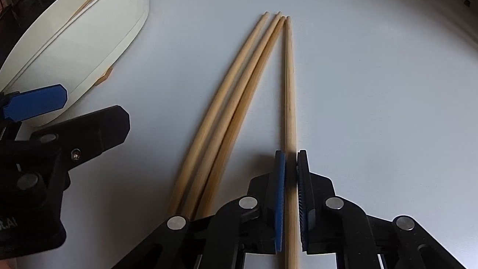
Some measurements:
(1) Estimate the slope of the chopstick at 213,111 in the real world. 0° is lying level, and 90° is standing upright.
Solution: 0 deg
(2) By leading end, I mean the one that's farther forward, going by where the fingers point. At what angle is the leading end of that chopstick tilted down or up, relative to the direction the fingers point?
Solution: 39 deg up
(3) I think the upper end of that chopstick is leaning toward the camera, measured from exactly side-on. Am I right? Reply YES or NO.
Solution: NO
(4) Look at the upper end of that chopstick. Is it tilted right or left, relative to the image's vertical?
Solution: Right
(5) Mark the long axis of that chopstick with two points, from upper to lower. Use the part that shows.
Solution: 267,11 and 169,215
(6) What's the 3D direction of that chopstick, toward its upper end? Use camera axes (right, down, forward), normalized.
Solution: (0.33, -0.85, 0.41)
